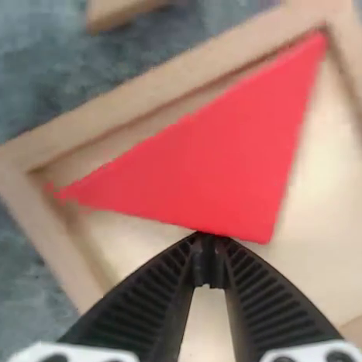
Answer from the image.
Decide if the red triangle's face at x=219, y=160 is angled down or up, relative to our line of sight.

down

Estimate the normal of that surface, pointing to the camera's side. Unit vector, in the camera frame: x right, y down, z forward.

[0.04, 0.21, -0.98]

